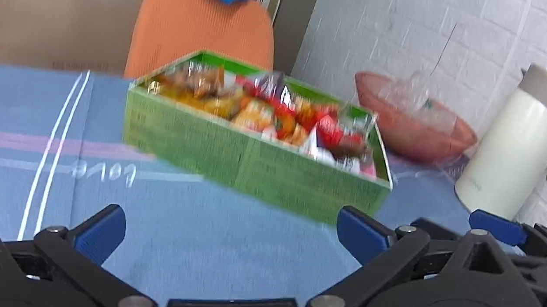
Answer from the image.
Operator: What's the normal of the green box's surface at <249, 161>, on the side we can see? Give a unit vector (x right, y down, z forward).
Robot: (-0.19, 0.48, -0.86)
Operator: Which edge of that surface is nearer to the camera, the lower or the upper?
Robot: the upper edge
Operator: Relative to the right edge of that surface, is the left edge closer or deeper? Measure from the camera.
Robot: deeper
